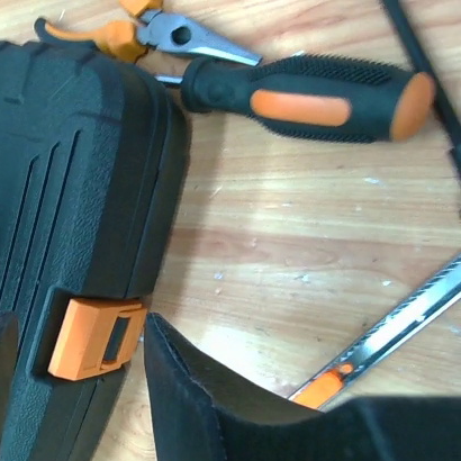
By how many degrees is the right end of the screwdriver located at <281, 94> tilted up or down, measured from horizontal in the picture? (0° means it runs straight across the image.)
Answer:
7° down
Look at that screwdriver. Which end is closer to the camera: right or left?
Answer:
Right
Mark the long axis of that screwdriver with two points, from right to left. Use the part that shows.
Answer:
<428, 112> and <156, 77>
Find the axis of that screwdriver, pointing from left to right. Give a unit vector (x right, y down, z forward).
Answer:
(0.81, 0.33, -0.48)
